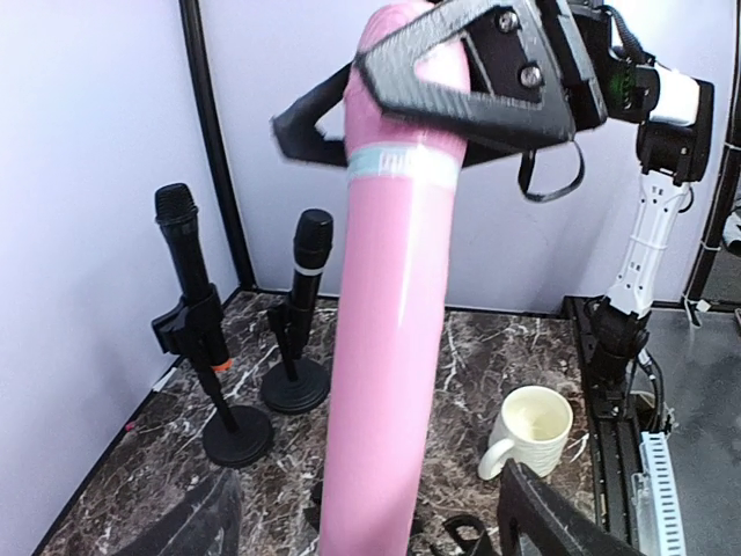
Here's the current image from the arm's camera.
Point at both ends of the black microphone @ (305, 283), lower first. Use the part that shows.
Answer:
(294, 358) and (318, 209)
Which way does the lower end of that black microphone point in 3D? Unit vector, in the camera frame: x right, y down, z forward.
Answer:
x=-0.22, y=0.77, z=0.60
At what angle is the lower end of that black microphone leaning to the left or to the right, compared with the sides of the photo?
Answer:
9 degrees left
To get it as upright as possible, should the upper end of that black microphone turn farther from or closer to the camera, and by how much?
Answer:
turn it 10 degrees farther from the camera
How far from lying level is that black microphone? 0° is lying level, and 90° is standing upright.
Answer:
72 degrees
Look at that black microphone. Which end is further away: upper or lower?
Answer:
lower
